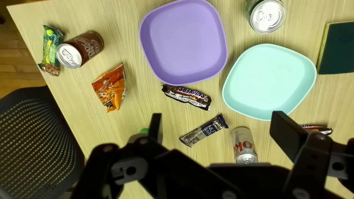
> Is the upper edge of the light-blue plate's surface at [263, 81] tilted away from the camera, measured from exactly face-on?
no
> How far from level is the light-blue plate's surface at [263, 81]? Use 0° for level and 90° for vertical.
1 deg
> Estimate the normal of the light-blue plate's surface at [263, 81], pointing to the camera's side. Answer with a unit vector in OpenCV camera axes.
[-0.17, 0.53, -0.83]
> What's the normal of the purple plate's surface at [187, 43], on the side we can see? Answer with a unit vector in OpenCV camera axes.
[-0.16, 0.51, -0.85]
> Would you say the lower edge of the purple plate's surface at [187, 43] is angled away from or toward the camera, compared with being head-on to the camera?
away
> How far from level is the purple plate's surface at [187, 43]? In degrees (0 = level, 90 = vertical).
0 deg
